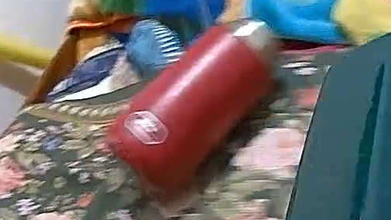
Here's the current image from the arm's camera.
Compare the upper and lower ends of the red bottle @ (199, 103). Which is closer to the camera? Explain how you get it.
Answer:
Ends: upper (268, 30); lower (135, 178)
Axis, lower to upper (right, down, forward): [0.66, -0.69, 0.29]
Result: Lower
